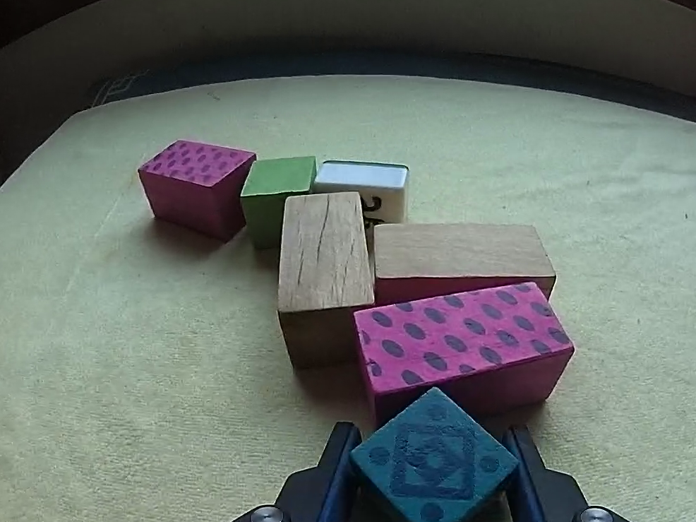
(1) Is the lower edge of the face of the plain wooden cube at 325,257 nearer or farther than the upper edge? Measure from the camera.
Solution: nearer
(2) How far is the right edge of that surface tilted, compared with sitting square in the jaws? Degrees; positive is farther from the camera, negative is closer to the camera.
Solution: 4
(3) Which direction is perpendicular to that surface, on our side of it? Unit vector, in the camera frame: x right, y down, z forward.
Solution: x=-0.05, y=-0.73, z=-0.68
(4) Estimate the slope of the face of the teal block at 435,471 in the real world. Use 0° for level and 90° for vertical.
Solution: 2°
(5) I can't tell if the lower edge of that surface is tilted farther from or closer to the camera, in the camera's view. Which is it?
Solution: closer to the camera
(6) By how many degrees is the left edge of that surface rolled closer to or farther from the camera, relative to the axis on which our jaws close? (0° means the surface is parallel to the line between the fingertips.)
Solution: 2° closer to the camera
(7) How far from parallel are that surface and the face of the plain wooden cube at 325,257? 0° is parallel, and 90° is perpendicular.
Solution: 3°
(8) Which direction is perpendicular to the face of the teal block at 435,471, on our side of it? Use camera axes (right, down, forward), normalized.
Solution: x=-0.10, y=-0.71, z=-0.69
